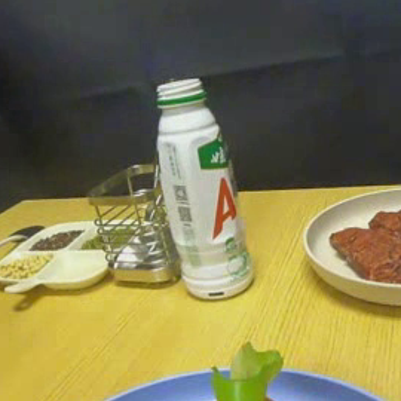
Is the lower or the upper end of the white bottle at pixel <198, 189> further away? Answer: The lower end
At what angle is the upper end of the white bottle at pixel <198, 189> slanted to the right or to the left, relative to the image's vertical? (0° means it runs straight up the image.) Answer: 11 degrees to the left
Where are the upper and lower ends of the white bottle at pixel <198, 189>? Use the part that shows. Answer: <177, 80> and <221, 298>
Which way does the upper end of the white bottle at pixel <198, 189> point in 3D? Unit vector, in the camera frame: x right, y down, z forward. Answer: x=-0.17, y=-0.96, z=-0.22
